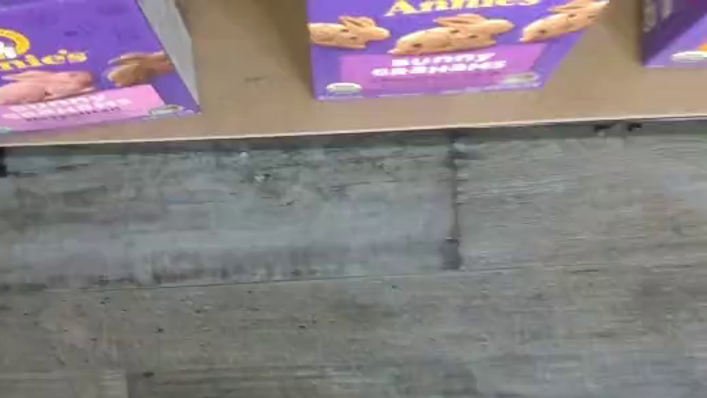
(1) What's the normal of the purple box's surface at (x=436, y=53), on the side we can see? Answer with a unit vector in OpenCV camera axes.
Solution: (0.05, 0.99, -0.16)
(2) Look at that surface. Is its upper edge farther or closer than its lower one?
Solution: Closer.
